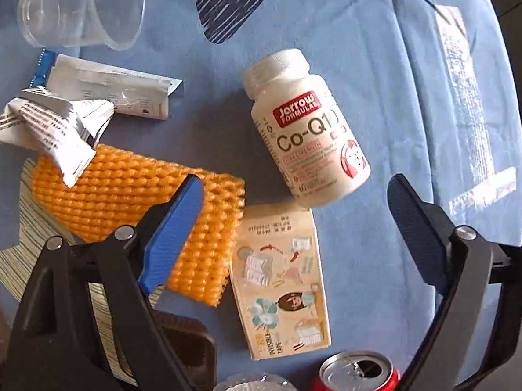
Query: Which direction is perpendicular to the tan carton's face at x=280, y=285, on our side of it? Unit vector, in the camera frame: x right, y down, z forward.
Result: (0.07, 0.12, -0.99)
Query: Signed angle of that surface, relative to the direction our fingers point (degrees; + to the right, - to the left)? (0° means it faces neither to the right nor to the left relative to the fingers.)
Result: 12
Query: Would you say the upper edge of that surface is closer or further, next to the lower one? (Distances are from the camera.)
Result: Closer
